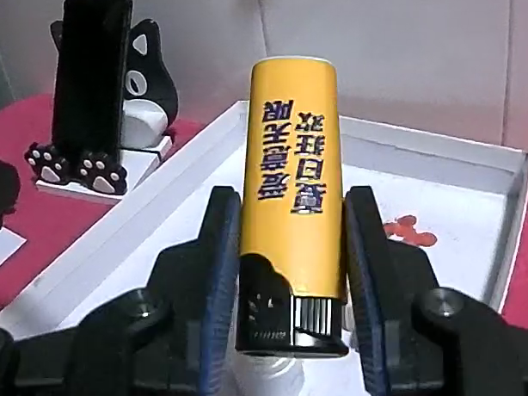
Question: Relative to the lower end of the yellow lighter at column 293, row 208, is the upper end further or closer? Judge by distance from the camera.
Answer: further

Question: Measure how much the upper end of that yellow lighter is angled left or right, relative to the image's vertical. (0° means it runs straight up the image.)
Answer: 0°

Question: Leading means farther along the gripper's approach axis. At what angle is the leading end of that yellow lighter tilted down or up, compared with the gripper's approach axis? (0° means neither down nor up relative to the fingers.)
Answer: 37° up

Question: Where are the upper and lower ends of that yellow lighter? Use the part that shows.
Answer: column 292, row 57 and column 293, row 358

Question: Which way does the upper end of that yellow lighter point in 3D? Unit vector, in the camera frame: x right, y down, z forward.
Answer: x=0.03, y=-0.92, z=0.39

